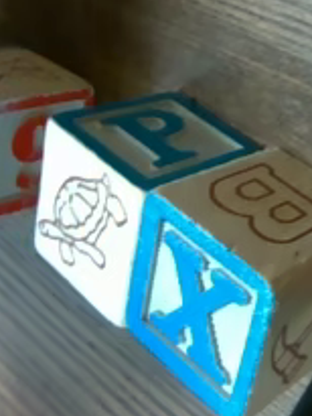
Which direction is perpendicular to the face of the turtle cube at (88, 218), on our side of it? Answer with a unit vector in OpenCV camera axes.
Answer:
x=-0.78, y=0.26, z=-0.57
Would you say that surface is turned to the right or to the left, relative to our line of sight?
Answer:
To the left
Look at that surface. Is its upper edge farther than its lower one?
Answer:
No
